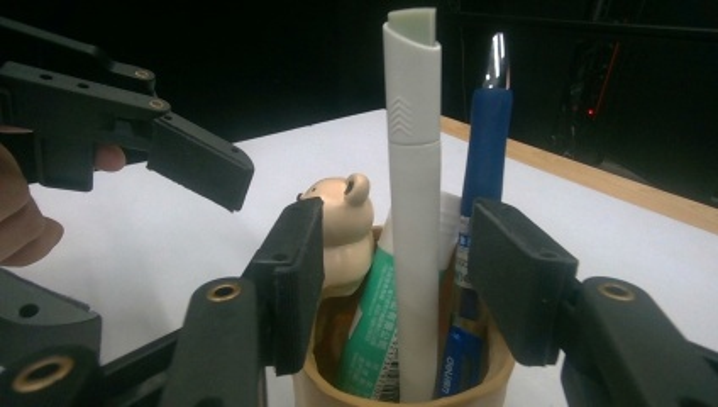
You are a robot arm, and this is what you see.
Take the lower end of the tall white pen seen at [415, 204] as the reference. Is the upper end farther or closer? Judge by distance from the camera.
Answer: Closer
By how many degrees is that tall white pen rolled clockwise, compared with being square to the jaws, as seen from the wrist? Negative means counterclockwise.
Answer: -5
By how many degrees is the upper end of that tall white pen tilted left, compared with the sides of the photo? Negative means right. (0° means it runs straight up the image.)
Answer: 1
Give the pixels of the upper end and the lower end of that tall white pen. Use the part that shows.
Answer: [410, 8] and [419, 402]
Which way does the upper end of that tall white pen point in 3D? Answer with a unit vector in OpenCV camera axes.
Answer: [-0.08, -0.91, -0.41]
